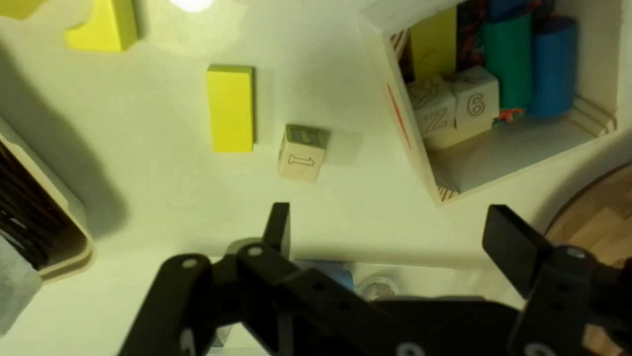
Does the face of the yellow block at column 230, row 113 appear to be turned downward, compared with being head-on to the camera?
Yep
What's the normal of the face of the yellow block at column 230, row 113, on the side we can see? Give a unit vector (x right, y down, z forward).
(0.09, 0.53, -0.84)
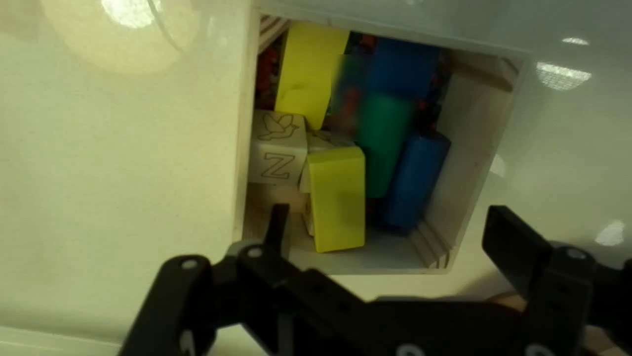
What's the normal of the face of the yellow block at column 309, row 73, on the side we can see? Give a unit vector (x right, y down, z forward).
(0.08, 0.67, -0.74)
